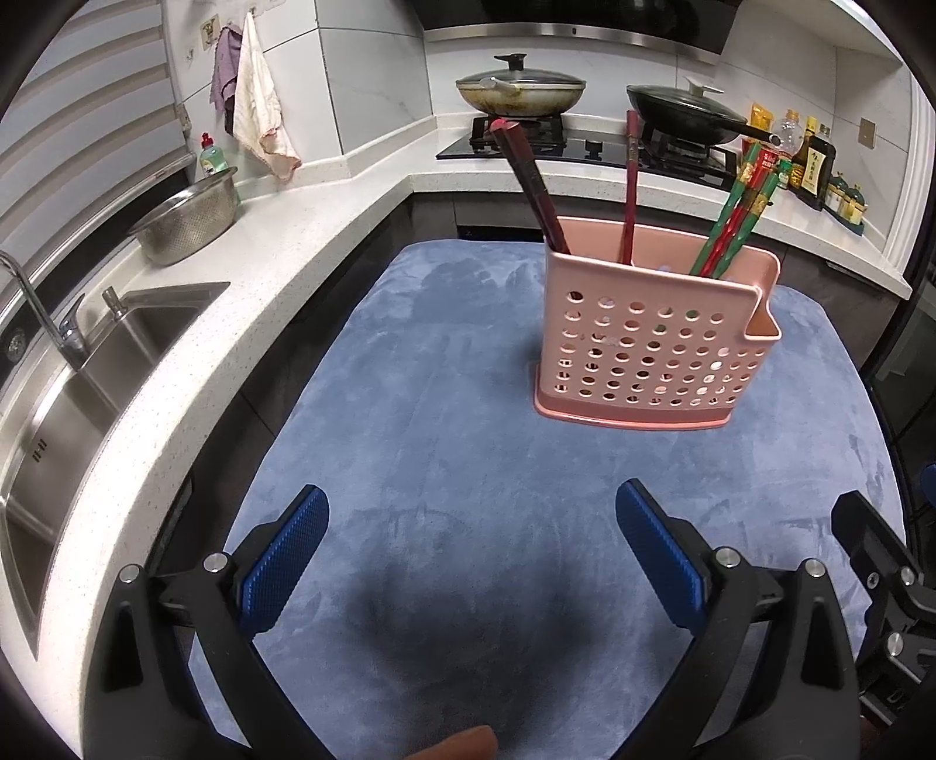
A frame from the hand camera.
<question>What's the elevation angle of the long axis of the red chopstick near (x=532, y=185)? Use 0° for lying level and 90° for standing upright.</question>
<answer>68 deg</answer>
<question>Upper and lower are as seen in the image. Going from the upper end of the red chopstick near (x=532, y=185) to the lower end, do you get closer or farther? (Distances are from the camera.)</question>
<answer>farther</answer>
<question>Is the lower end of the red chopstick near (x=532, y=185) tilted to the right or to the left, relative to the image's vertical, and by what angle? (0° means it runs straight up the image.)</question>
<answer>24 deg right</answer>
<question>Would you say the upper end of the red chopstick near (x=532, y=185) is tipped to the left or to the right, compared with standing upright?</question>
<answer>left</answer>
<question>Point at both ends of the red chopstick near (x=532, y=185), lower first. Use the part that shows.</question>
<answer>(x=562, y=255) and (x=500, y=118)</answer>
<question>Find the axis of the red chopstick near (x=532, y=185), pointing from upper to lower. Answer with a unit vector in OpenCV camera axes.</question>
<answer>x=0.45, y=0.48, z=0.75</answer>
